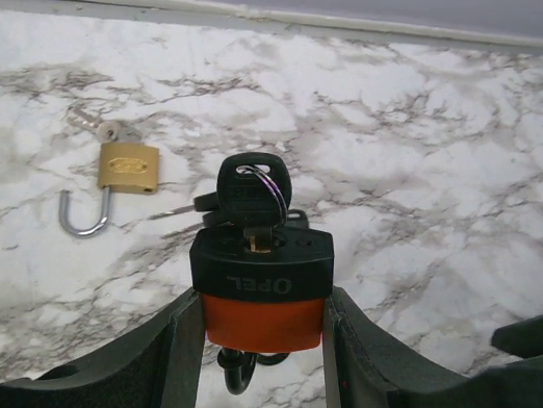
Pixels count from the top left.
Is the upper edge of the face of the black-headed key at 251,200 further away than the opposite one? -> no
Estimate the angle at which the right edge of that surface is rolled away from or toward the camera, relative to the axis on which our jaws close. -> 2° toward the camera
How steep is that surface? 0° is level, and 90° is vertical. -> 48°
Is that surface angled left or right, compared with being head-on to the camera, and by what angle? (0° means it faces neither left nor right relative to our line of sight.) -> 6° left
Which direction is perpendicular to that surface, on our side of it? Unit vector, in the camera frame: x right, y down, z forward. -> x=-0.06, y=0.35, z=-0.94
